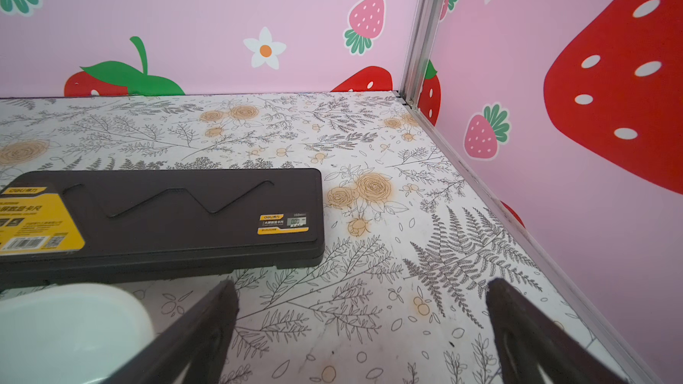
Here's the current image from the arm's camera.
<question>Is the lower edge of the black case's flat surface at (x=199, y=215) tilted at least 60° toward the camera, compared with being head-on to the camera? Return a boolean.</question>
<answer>False</answer>
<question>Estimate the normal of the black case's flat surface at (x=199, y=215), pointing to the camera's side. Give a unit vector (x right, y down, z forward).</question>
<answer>[0.07, -0.69, -0.72]</answer>
